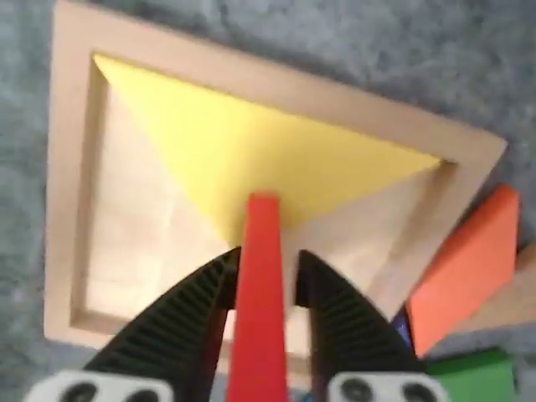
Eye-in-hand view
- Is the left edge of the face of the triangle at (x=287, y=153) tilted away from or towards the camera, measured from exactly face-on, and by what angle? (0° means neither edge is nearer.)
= towards by 5 degrees
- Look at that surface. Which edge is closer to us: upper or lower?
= upper
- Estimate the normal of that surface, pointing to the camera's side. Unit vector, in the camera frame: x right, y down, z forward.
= [0.03, 0.53, -0.85]
